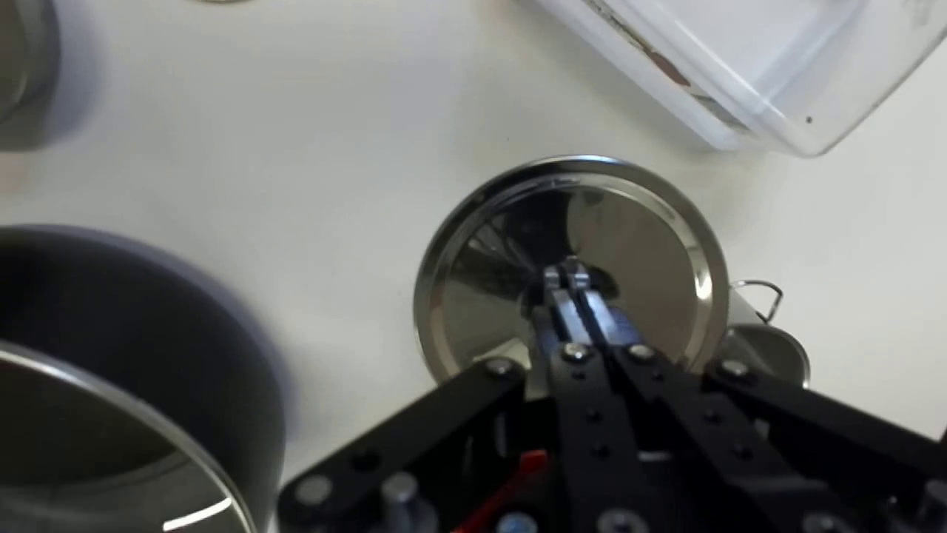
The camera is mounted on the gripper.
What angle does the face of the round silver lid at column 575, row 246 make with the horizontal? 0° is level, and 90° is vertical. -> 15°.
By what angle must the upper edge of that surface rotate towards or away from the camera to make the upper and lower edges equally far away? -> Turn it 12° away from the camera.
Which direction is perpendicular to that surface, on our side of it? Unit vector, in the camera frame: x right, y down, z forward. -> (-0.01, 0.24, -0.97)
